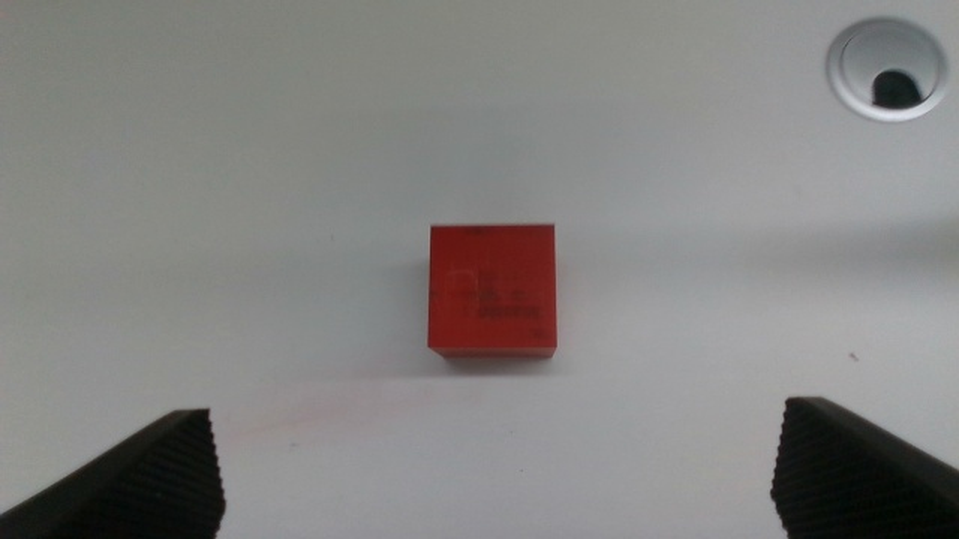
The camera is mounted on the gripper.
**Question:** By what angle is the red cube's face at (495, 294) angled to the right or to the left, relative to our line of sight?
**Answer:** 4 deg left.

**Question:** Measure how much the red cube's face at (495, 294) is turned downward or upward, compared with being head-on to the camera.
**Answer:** 11 deg up.

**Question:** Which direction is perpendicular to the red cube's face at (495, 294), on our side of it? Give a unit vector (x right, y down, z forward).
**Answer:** x=-0.08, y=-0.22, z=-0.97

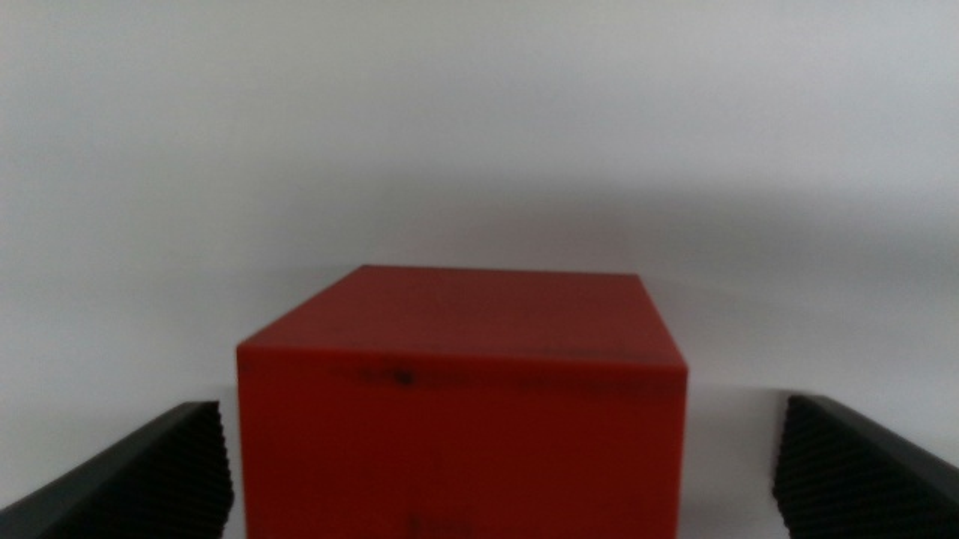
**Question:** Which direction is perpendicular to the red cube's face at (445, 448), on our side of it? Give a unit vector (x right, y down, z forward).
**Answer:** x=-0.04, y=0.18, z=-0.98

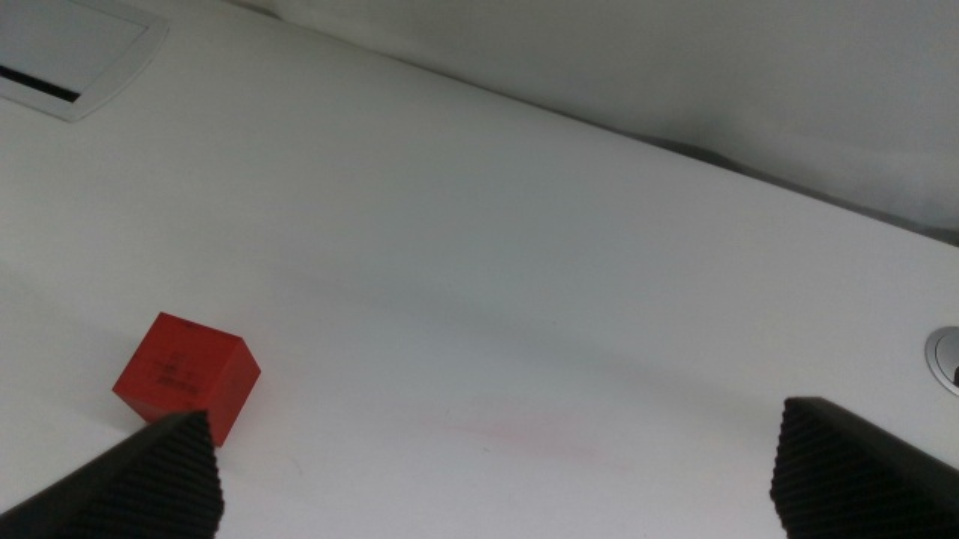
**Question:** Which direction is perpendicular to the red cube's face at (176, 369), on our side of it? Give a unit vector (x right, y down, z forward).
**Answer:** x=0.11, y=-0.46, z=-0.88

